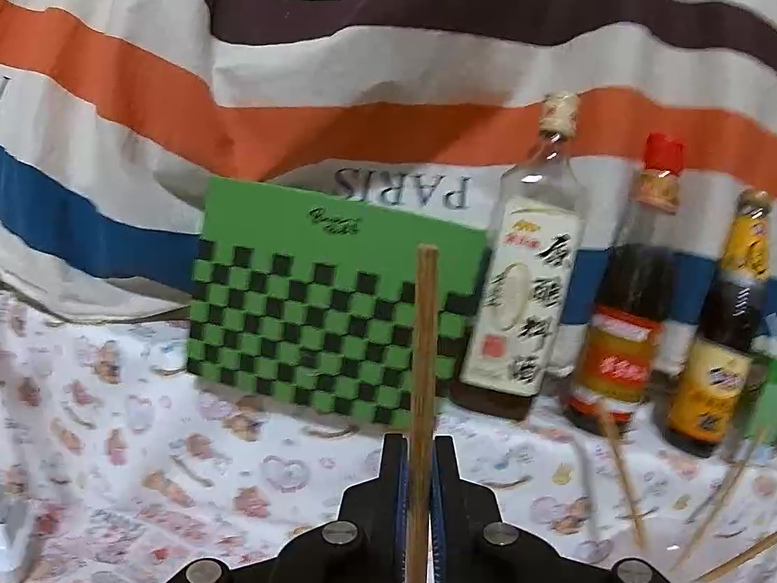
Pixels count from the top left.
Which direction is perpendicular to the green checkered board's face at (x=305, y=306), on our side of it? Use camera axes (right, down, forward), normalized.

(-0.07, 0.15, -0.99)

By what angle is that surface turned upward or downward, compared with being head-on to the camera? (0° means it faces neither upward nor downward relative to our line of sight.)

downward by 11 degrees

